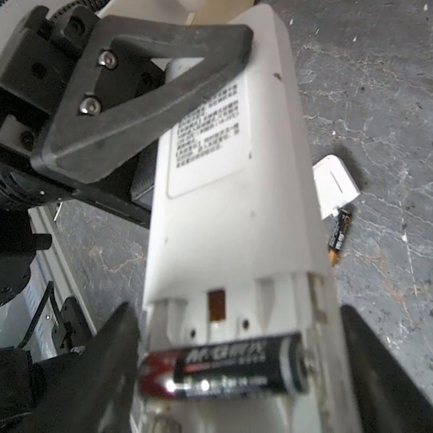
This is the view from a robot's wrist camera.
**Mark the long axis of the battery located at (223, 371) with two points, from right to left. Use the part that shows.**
(304, 362) and (139, 379)

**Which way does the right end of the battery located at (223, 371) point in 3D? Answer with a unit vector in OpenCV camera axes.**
[0.83, -0.22, -0.51]

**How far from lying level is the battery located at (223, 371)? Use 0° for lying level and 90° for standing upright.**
11°.

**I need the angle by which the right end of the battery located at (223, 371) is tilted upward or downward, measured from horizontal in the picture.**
Upward by 6°.

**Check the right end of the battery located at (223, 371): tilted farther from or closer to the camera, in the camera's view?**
Closer to the camera.

